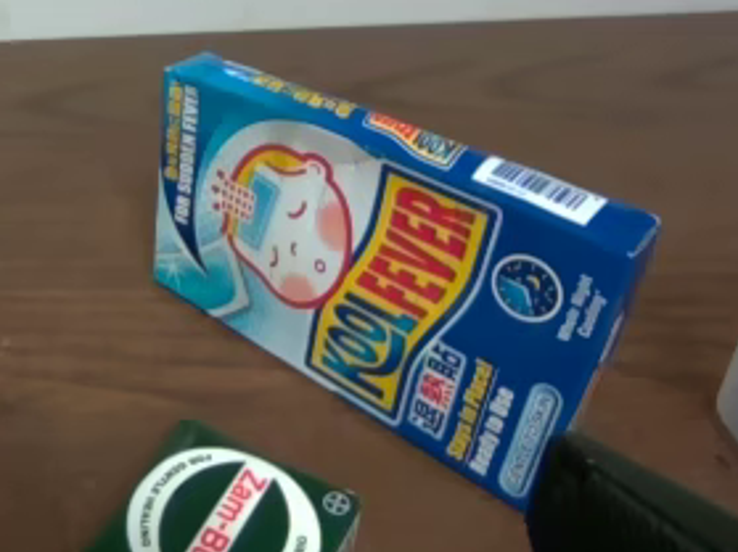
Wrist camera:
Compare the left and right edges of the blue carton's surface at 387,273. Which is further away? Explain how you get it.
Normal (right, down, forward): x=-0.51, y=0.37, z=-0.78
Result: Left.
